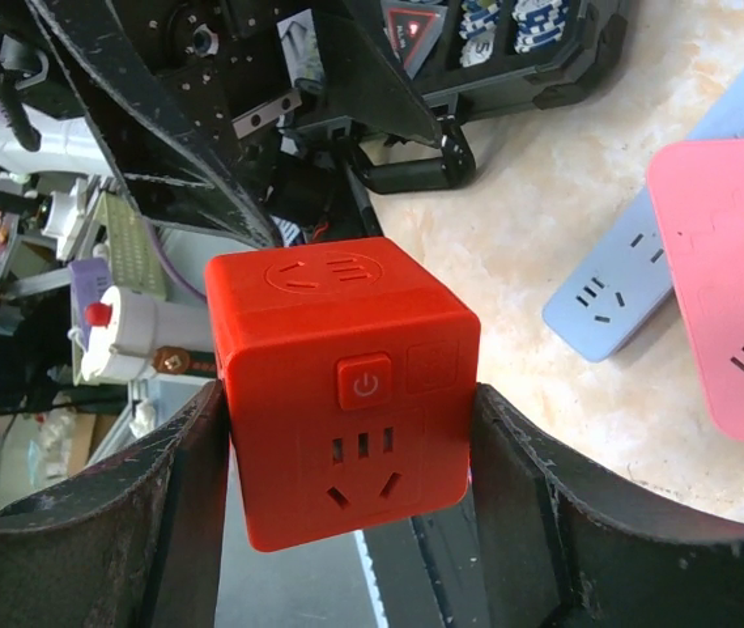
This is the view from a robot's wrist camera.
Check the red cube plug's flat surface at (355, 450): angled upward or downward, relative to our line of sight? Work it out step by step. Normal (right, down, forward): [0.28, 0.39, -0.88]
Result: Down
